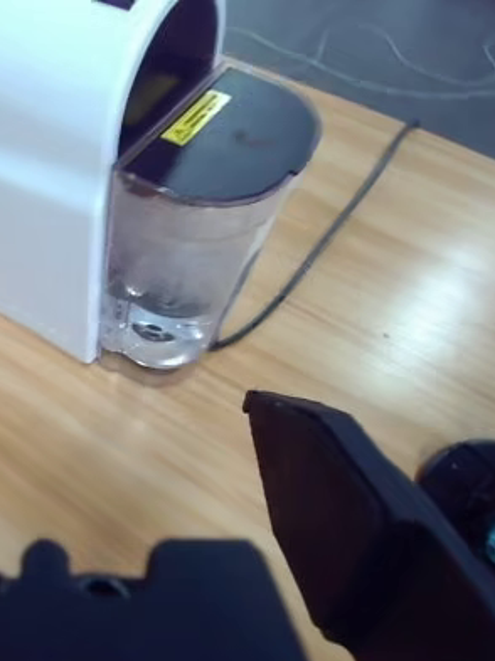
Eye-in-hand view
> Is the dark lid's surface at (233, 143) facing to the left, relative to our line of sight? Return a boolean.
False
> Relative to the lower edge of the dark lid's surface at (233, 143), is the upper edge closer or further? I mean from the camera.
Further.
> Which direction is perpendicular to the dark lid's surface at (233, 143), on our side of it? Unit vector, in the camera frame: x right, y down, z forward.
x=0.28, y=-0.57, z=-0.77
